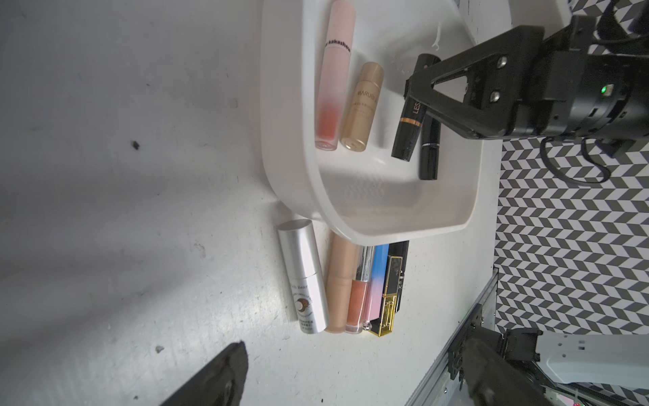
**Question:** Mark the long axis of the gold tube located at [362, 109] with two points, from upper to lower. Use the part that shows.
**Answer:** [374, 62] and [351, 150]

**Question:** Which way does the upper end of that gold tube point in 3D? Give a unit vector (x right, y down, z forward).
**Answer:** (0.28, -0.95, 0.12)

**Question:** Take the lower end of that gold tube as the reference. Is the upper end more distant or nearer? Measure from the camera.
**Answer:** more distant

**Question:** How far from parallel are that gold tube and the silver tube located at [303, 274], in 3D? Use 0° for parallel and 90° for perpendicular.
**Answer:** 31 degrees

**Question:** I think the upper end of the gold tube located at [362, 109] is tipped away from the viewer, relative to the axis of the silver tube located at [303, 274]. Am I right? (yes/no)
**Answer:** yes

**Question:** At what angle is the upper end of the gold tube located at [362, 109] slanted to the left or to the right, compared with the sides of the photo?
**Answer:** 15 degrees right

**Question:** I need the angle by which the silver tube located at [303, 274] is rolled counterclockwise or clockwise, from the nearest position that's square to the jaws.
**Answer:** 9 degrees CCW

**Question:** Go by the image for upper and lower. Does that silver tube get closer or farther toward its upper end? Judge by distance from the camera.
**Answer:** closer

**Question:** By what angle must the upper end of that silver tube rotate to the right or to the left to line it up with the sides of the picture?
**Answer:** turn it 12 degrees right

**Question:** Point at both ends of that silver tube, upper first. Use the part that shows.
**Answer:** [293, 220] and [316, 333]

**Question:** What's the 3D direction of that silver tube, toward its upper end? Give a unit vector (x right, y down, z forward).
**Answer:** (-0.17, -0.97, -0.16)

